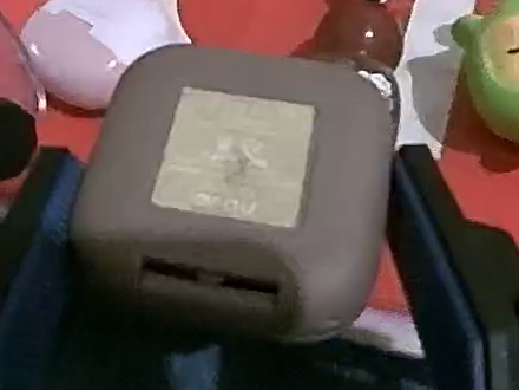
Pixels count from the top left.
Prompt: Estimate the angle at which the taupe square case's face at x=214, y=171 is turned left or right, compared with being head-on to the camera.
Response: 7 deg left

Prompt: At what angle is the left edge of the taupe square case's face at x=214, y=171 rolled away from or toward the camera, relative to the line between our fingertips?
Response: 6 deg away from the camera

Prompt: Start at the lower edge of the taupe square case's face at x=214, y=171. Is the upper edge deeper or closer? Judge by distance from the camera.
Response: deeper

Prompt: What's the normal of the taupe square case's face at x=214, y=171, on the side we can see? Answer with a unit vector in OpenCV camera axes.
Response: (-0.06, -0.48, -0.88)

